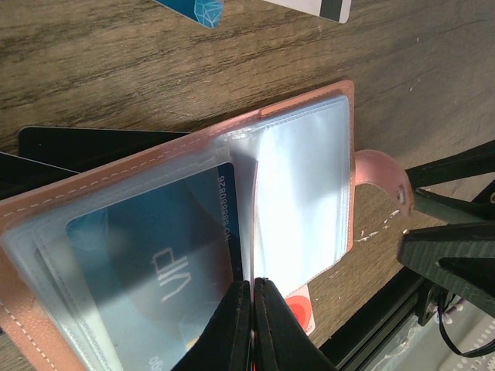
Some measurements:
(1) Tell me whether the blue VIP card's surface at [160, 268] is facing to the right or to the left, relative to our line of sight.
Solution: Right
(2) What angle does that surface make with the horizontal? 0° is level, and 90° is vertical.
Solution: 1°
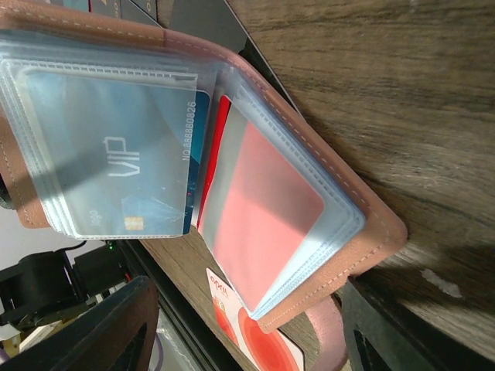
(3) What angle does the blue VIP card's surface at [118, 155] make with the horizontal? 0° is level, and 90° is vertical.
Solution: 62°
